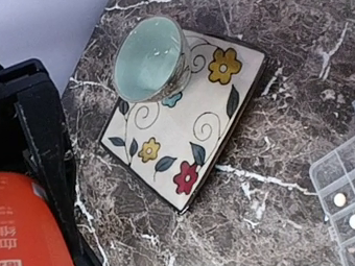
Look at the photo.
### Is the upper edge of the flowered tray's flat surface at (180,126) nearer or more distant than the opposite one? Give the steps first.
Normal (right, down, forward): x=-0.60, y=-0.34, z=-0.72
Result: More distant.

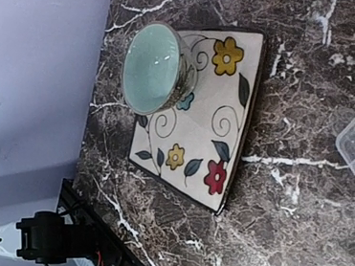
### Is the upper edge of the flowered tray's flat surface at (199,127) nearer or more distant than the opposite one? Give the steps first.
Normal (right, down, forward): x=-0.74, y=-0.17, z=-0.65
Result: More distant.

